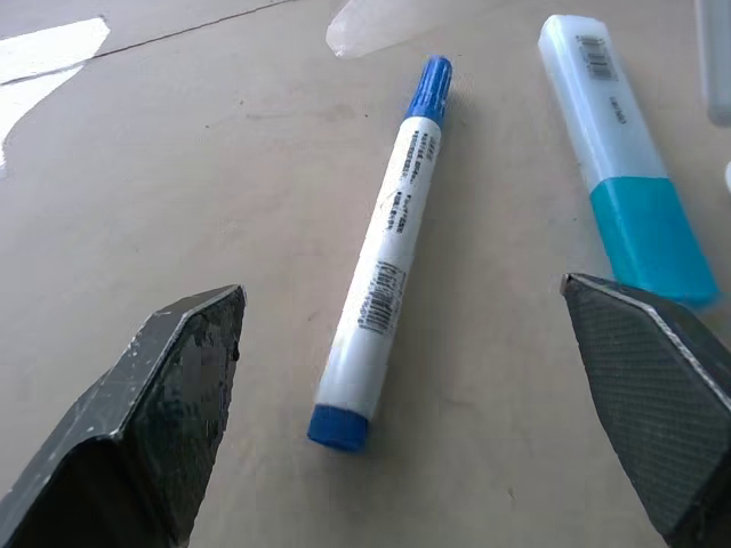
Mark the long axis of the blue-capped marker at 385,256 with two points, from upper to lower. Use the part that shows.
442,57 and 330,447
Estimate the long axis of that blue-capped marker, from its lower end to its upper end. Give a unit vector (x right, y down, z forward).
[0.26, -0.84, 0.48]
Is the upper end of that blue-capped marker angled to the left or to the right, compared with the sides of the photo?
right
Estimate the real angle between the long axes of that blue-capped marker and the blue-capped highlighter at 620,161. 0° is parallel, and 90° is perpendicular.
15 degrees
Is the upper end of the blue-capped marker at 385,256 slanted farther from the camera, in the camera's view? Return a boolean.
true
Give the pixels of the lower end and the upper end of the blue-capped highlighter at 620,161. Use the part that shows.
676,311 and 562,9
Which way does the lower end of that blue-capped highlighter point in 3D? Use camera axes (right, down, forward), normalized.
[0.01, 0.88, -0.48]
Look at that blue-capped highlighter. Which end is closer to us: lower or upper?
lower
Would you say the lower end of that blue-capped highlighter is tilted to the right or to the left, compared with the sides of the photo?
right
